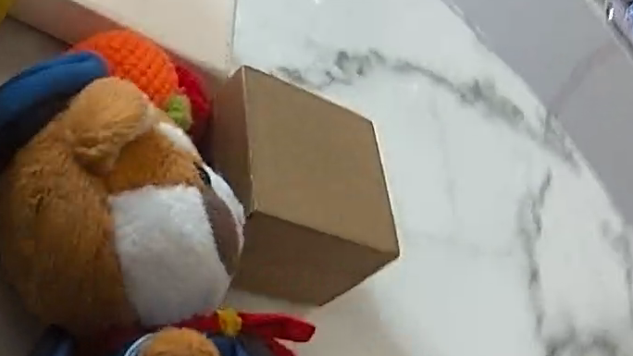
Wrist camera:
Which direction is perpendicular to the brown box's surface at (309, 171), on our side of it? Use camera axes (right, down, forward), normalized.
(0.59, -0.55, -0.59)
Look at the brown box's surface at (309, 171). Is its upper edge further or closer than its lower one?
Further
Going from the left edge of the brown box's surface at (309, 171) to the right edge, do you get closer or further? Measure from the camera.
Further
